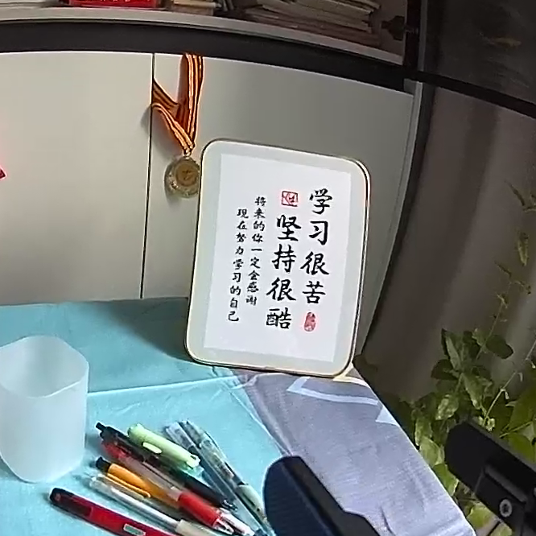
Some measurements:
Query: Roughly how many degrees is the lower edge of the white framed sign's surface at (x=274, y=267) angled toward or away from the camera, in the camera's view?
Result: 0 degrees.
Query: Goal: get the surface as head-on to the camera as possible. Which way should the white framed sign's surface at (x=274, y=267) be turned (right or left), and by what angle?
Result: Turn it 12 degrees left.
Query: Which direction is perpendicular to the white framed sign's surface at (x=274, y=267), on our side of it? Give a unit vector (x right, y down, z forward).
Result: (0.20, 0.00, -0.98)
